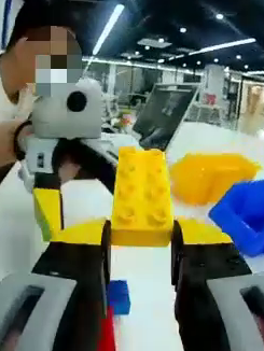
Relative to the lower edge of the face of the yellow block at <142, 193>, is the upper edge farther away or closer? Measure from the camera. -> Farther away.
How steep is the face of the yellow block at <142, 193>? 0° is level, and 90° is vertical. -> 20°.
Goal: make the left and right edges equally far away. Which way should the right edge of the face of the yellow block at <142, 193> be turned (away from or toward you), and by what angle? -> Turn it toward me by 3°.
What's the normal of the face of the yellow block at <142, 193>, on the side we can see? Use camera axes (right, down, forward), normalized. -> [0.01, -0.75, -0.66]
